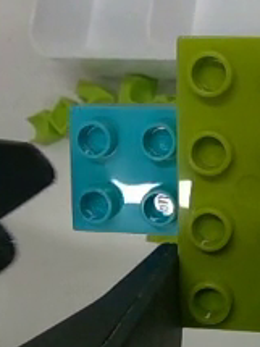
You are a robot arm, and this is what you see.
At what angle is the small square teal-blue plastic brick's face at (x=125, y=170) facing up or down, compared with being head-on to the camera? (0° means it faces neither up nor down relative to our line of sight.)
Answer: down by 3°
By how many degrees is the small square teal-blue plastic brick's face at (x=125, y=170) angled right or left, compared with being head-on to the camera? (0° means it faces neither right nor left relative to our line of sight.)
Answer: left by 19°
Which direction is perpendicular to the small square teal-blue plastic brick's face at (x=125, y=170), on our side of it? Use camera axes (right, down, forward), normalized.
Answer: x=-0.32, y=0.06, z=-0.94
